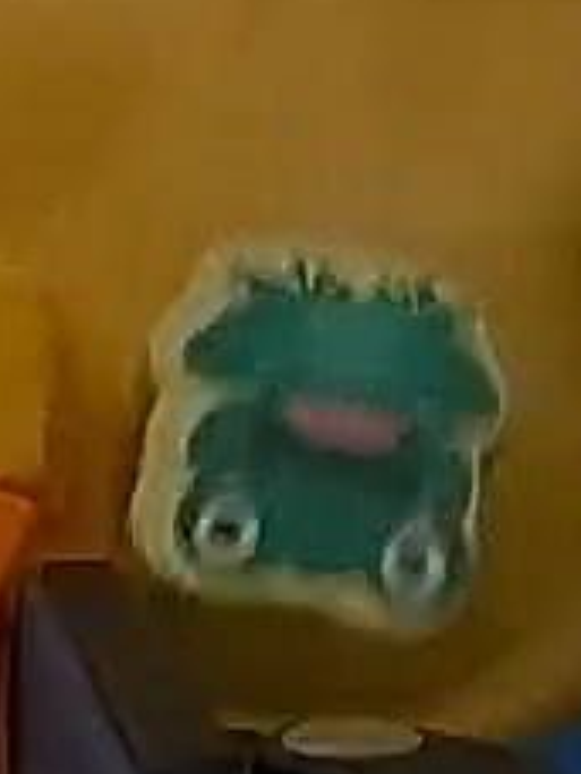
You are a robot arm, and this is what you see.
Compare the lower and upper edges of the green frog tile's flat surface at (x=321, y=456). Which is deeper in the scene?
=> Upper
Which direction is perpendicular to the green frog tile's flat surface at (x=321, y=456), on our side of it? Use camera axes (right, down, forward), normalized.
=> [0.15, -0.57, -0.81]
